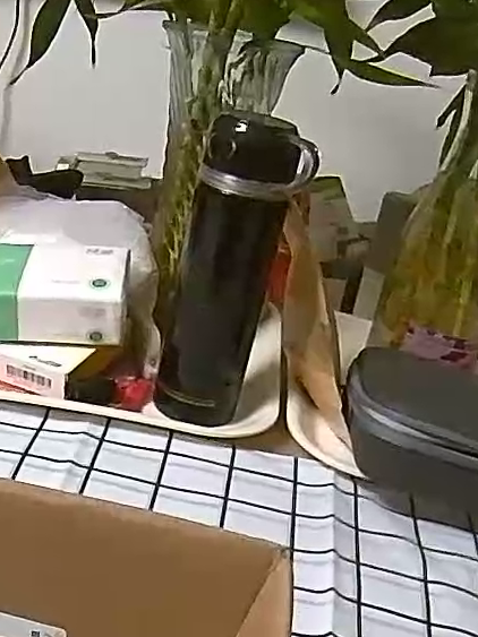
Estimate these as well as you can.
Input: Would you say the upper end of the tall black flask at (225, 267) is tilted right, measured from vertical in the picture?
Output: Yes
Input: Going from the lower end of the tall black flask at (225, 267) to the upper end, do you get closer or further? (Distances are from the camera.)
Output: Closer
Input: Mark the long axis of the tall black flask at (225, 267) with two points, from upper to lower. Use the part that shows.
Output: (258, 114) and (192, 423)
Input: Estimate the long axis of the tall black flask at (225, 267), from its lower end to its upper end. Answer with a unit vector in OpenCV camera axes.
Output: [0.21, -0.90, -0.39]
